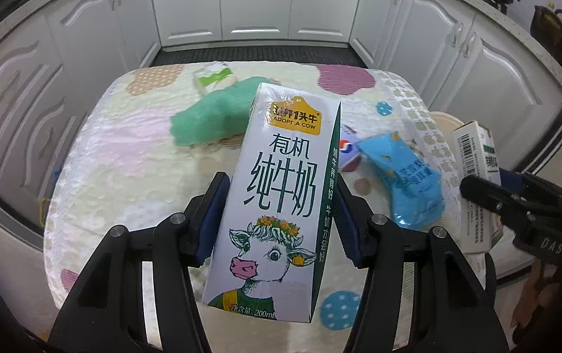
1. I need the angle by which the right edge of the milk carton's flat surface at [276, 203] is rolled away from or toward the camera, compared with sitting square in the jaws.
away by 3 degrees
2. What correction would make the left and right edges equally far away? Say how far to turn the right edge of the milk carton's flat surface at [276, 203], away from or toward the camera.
turn it toward the camera by 4 degrees
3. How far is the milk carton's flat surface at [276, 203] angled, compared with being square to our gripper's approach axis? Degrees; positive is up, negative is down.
43
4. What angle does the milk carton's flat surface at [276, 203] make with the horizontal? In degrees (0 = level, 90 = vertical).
14 degrees
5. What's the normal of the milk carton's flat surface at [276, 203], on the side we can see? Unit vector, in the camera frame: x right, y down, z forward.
(0.09, -0.25, -0.96)
